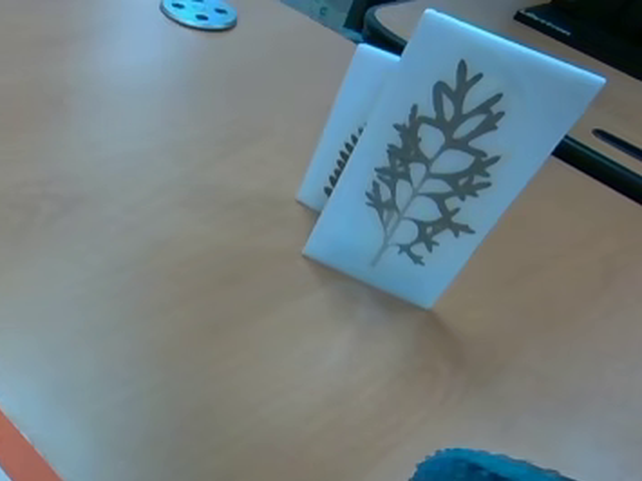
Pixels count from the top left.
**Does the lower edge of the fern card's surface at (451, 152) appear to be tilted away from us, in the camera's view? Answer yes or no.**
Yes.

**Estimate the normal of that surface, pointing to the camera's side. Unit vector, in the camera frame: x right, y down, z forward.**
x=-0.30, y=0.46, z=-0.84

